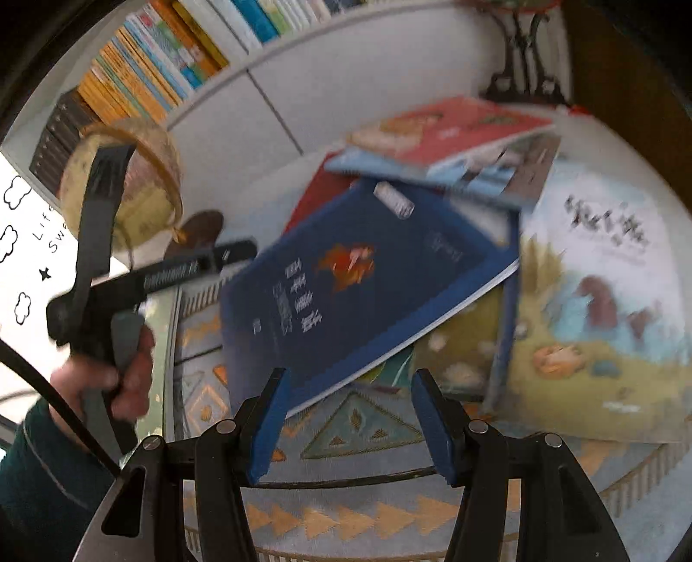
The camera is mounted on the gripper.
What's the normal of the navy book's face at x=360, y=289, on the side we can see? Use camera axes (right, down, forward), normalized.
(-0.46, -0.50, -0.73)

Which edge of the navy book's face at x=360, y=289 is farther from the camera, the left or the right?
left

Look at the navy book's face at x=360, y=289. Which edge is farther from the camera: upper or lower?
upper

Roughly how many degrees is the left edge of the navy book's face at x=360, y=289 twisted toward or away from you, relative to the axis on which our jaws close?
away by 27 degrees

